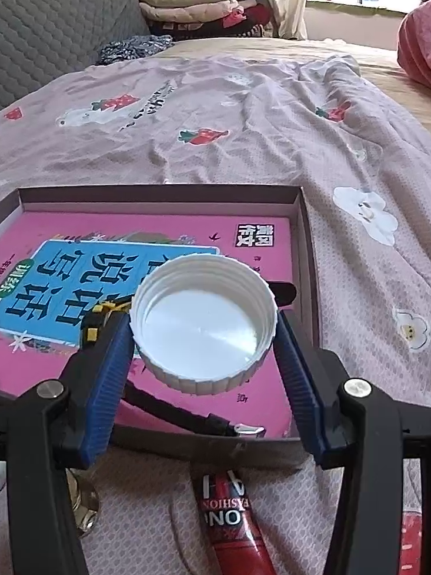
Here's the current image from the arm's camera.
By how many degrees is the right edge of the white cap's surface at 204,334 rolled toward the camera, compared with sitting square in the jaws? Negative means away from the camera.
2
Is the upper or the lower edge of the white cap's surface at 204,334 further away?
The upper edge
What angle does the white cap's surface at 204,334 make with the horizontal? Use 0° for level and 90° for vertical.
11°
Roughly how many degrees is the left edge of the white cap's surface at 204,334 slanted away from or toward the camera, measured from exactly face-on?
Away from the camera by 2°
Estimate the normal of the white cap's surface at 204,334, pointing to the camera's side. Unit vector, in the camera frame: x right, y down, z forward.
x=-0.01, y=-0.56, z=-0.83
